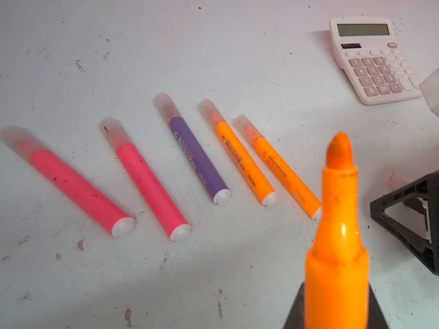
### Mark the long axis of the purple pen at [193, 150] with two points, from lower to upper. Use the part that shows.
[224, 202] and [158, 93]

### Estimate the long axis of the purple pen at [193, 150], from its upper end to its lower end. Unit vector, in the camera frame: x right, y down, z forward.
[0.45, 0.68, -0.58]

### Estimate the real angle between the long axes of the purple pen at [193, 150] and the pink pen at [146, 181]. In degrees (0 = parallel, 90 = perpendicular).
5 deg

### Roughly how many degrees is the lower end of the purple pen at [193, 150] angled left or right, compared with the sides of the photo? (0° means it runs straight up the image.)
32 deg right

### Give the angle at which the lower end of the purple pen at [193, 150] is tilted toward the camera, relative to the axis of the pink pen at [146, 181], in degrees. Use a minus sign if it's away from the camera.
2

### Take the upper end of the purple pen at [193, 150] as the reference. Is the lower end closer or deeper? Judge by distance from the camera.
Closer

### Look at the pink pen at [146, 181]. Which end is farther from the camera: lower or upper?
The upper end

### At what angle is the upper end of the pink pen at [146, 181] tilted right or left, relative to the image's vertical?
34 deg left

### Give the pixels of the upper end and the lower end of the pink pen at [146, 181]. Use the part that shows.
[104, 118] and [184, 238]

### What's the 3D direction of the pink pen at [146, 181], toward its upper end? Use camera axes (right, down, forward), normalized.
[-0.53, -0.65, 0.55]

